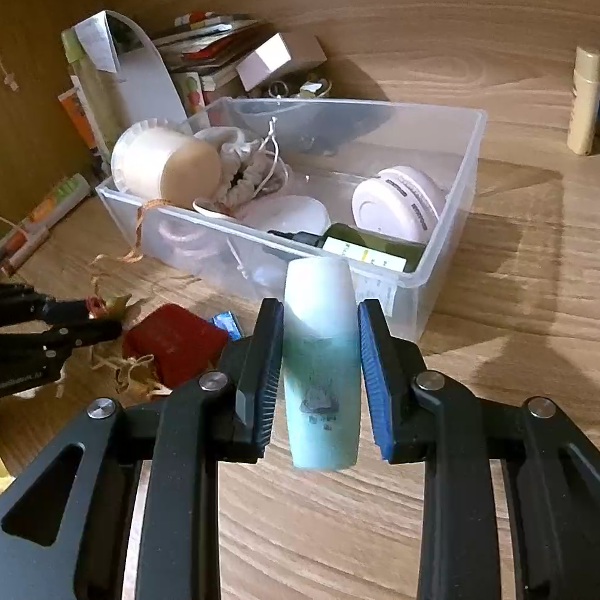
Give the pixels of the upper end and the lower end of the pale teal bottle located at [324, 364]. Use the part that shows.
[321, 257] and [326, 470]
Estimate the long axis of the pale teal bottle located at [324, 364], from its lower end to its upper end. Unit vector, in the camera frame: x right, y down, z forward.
[0.00, -0.98, 0.21]
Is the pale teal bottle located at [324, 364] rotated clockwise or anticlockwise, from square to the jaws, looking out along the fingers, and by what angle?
anticlockwise by 1 degree
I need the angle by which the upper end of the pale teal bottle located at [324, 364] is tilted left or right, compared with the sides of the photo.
left by 1 degree
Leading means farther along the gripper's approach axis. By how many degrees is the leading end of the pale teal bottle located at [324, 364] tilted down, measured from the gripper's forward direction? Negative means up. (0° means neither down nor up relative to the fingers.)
-50
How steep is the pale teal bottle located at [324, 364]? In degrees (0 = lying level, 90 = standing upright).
26 degrees
